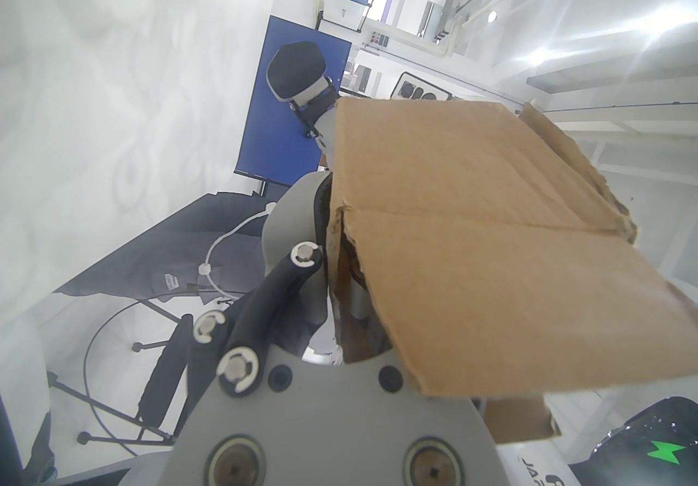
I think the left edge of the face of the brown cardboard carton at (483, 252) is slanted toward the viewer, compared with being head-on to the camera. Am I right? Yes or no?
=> Yes.
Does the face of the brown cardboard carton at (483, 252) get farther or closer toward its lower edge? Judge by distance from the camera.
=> Closer.
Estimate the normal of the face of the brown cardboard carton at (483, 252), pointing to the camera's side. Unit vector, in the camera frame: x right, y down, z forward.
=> [0.08, -0.52, -0.85]
